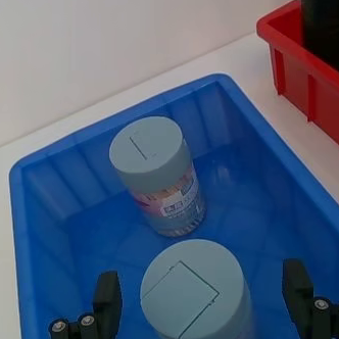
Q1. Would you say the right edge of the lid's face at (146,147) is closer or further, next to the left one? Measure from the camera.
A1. Closer

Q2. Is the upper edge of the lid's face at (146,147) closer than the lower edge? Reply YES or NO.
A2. NO

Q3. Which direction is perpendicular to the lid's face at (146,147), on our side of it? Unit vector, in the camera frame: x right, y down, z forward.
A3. [-0.23, -0.64, -0.73]

